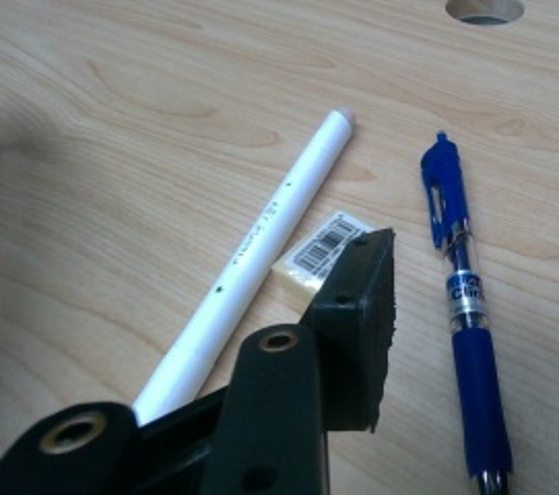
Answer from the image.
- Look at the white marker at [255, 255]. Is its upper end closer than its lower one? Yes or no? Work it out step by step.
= Ends: upper [347, 109]; lower [148, 426]
Axis, lower to upper (right, down, forward): x=0.43, y=-0.77, z=0.47
Result: no
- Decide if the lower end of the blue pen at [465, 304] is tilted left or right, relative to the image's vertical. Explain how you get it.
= Ends: lower [496, 493]; upper [436, 133]
Result: right
